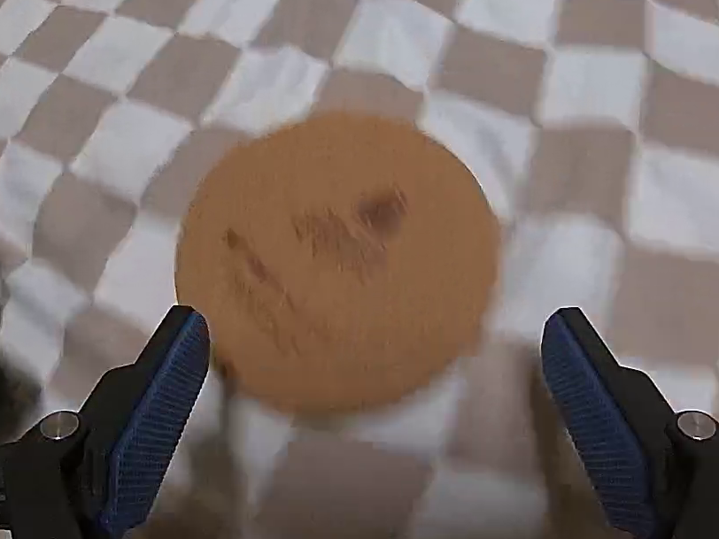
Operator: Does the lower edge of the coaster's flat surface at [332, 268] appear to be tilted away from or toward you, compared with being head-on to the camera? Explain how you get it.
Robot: Normal (right, down, forward): (-0.10, -0.34, -0.93)
Result: Toward me.
